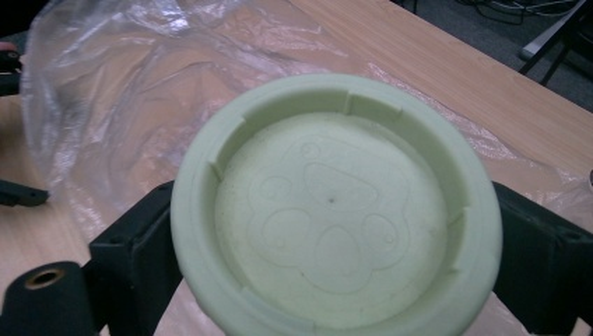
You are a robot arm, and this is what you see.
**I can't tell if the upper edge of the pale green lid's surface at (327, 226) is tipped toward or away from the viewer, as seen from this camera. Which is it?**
away

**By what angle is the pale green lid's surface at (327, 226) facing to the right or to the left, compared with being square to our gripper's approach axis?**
0 degrees

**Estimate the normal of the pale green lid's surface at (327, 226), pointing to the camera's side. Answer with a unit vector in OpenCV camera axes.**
x=0.01, y=-0.44, z=-0.90

